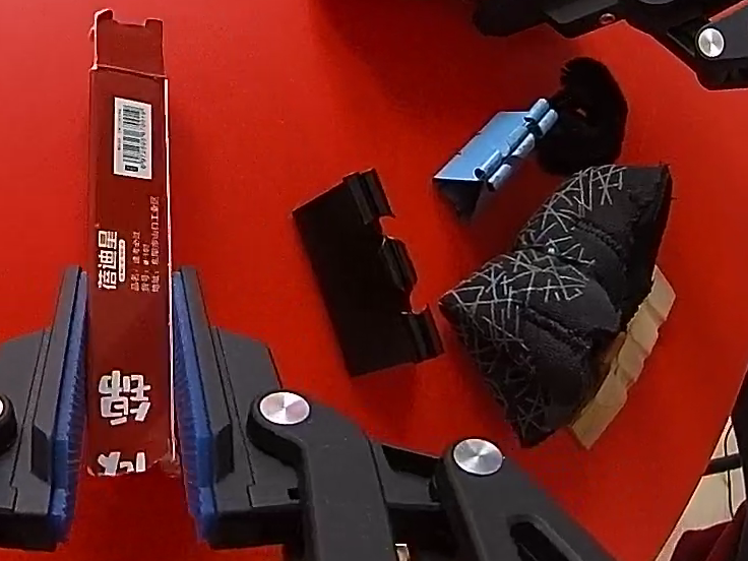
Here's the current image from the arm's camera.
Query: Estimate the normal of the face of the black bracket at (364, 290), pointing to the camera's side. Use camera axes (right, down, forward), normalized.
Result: (-0.66, 0.29, -0.69)
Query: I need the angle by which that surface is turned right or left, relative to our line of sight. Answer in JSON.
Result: {"direction": "left", "degrees": 45}
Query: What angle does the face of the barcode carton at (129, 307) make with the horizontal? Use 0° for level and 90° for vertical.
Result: 17 degrees
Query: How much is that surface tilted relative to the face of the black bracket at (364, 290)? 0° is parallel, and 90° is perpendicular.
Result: 88 degrees
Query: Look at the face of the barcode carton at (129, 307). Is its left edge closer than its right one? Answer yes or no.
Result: yes
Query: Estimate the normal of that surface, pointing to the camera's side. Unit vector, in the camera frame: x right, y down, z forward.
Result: (0.67, -0.13, -0.73)
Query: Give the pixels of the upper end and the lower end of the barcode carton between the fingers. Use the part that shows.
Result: (129, 9) and (129, 478)
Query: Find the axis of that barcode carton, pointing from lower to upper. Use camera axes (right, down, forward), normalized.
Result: (-0.09, -0.99, 0.11)
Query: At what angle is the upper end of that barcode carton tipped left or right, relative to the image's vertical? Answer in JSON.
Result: {"direction": "none", "degrees": 0}
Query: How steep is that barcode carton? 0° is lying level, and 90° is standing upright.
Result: 1 degree
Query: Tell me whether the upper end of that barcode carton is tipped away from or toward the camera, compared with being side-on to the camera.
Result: away
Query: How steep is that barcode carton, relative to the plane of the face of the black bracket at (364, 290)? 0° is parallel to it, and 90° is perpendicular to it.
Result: 17 degrees
